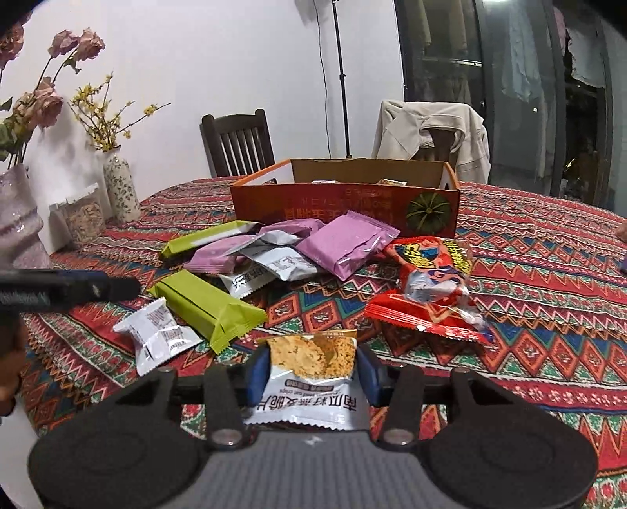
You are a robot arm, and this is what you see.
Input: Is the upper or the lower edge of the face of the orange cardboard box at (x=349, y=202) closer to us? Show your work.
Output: Normal (right, down, forward): [-0.34, 0.50, -0.80]
Result: Upper
